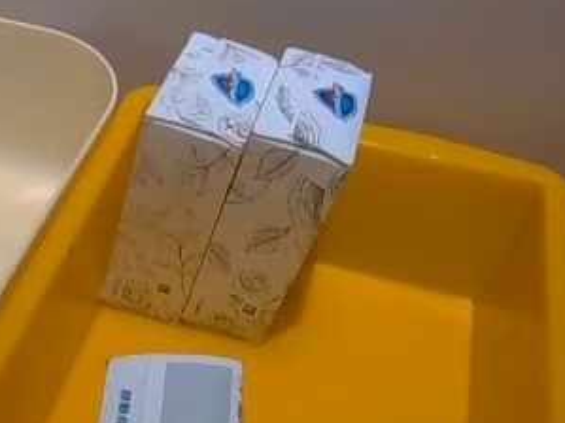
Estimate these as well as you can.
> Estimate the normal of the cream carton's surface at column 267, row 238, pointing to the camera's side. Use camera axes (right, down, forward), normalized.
(-0.15, 0.60, -0.78)
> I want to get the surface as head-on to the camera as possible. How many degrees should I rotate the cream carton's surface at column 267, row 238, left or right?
Turn it 12° right.
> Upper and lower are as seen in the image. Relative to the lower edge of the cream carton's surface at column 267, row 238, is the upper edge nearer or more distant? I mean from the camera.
Nearer.
